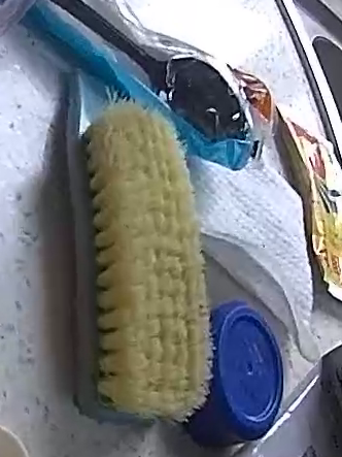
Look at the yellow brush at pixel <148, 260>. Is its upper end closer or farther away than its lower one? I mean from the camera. farther away
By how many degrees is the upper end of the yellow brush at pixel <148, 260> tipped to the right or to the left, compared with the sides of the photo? left by 3 degrees
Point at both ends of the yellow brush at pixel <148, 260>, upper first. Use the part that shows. <130, 100> and <147, 421>
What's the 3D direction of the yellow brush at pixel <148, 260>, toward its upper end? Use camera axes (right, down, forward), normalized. (-0.08, -0.94, 0.34)
